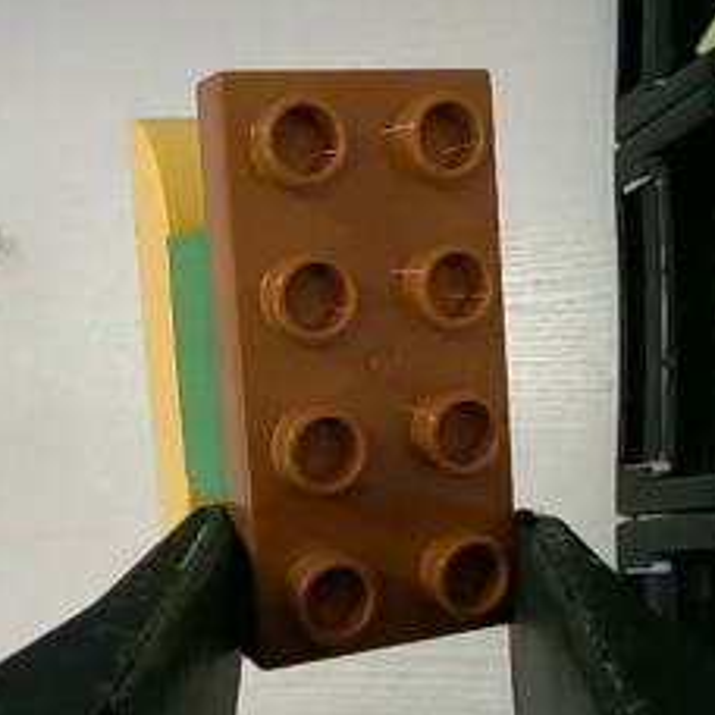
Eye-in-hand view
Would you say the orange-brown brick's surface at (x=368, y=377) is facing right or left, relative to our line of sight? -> right
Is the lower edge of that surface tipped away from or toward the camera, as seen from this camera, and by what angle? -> away from the camera by 5°
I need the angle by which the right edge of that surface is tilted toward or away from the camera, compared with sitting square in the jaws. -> away from the camera by 14°
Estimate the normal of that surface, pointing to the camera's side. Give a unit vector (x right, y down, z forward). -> [0.21, 0.07, -0.97]
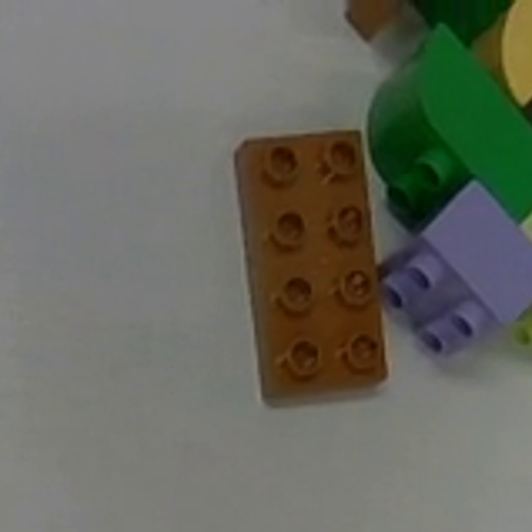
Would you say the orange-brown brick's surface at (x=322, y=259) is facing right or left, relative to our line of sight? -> right
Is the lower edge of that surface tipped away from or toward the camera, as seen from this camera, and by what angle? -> toward the camera by 16°
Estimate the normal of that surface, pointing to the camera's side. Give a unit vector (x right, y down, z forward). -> [0.27, -0.27, -0.92]
